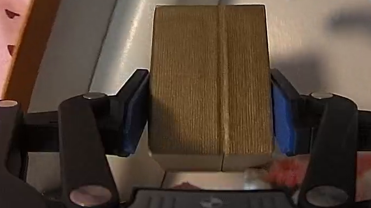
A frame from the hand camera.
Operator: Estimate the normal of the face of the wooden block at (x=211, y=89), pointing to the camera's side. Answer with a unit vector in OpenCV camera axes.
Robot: (-0.06, -0.23, -0.97)
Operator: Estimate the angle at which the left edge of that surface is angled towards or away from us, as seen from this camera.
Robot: 0 degrees
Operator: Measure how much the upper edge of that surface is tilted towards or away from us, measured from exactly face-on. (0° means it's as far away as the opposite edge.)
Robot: away from us by 15 degrees
